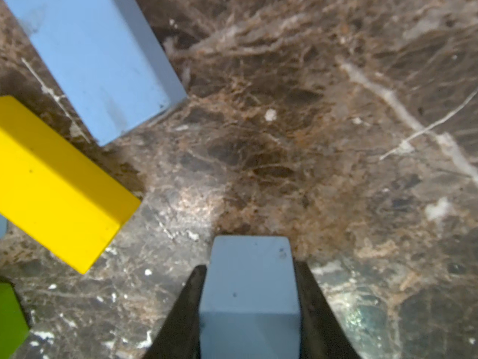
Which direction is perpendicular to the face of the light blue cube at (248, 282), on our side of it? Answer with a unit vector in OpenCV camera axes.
x=0.00, y=-0.86, z=-0.52

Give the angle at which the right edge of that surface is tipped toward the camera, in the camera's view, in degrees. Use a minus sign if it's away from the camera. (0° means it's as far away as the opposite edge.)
-1

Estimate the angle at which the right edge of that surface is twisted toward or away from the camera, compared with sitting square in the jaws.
1 degree away from the camera

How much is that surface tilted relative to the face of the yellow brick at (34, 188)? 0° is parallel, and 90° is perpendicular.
86 degrees

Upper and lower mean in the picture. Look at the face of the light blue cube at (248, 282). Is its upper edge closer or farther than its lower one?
farther

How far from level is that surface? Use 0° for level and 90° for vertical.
86 degrees

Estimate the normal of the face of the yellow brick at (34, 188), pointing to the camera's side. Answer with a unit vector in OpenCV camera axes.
x=-0.12, y=0.45, z=-0.88

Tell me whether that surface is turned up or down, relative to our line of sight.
down

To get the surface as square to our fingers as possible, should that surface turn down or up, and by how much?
turn it 9 degrees down

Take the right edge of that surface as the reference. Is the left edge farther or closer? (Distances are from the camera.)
farther

